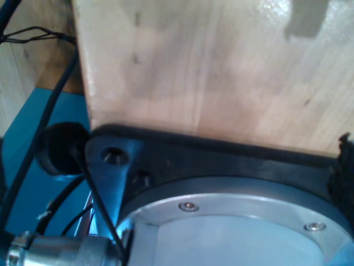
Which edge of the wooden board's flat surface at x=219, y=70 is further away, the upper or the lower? The lower edge.
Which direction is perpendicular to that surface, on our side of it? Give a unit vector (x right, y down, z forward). (-0.11, 0.71, -0.70)
